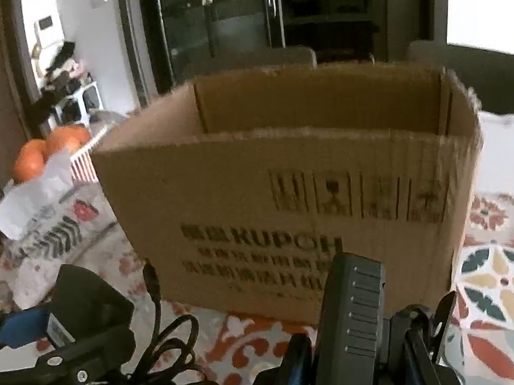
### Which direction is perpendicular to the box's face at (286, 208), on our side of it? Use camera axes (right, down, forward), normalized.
(-0.38, 0.57, -0.73)

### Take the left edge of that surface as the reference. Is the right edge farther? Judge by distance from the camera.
nope

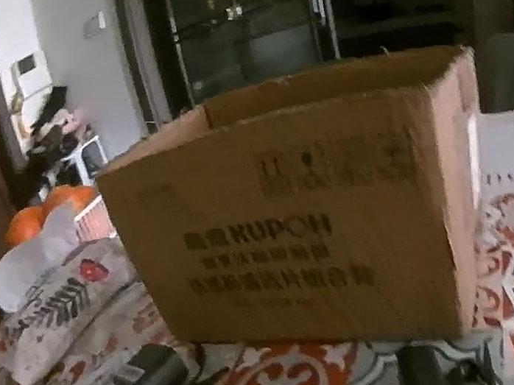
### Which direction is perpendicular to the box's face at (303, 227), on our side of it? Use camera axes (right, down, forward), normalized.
(-0.45, 0.47, -0.76)

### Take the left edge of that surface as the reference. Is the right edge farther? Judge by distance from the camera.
nope

